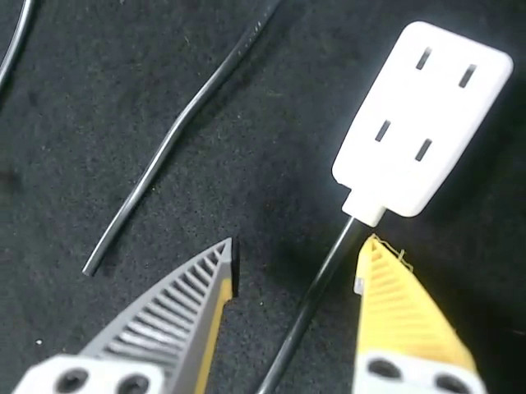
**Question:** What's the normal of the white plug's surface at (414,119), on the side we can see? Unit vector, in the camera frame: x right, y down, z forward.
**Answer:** (-0.33, 0.01, -0.94)

